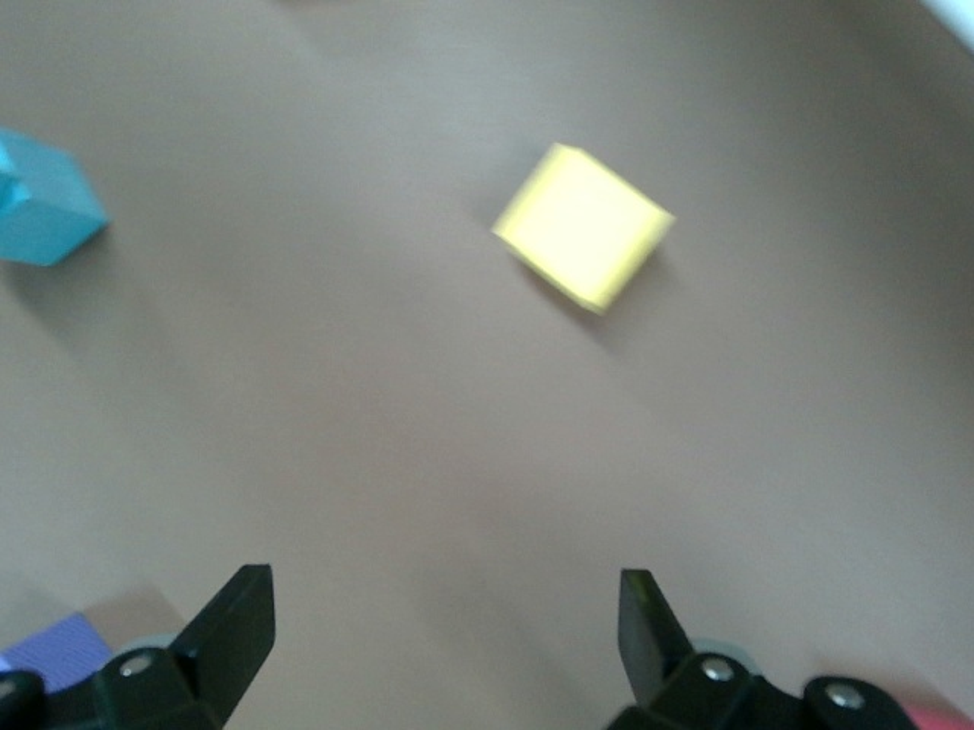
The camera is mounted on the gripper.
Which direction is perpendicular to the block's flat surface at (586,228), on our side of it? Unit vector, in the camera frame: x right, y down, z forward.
x=-0.15, y=0.13, z=-0.98

